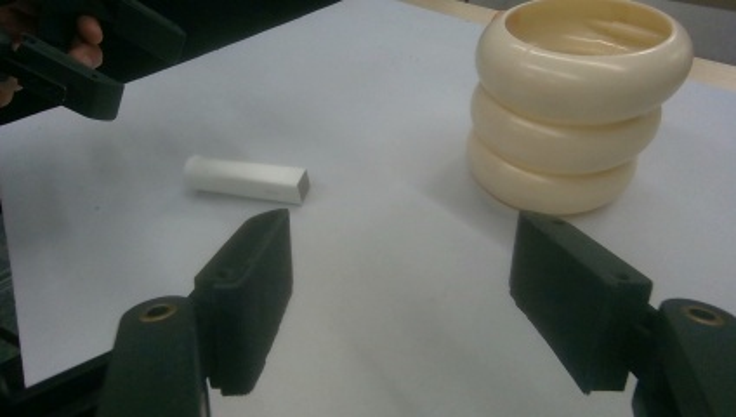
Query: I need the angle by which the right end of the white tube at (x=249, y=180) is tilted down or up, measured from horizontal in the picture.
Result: down by 8°
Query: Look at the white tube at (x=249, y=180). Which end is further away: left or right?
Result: the left end
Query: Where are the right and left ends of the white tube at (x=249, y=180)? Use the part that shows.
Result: (x=309, y=188) and (x=184, y=171)
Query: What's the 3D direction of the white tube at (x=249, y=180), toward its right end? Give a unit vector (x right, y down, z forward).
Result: x=0.98, y=0.13, z=-0.16
